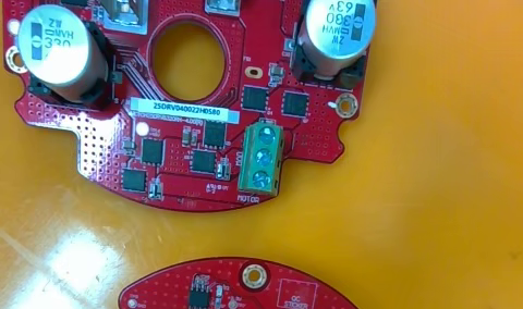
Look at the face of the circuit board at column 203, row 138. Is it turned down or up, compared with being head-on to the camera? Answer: up
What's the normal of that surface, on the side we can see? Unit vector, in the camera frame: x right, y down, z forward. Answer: x=0.08, y=-0.15, z=-0.99
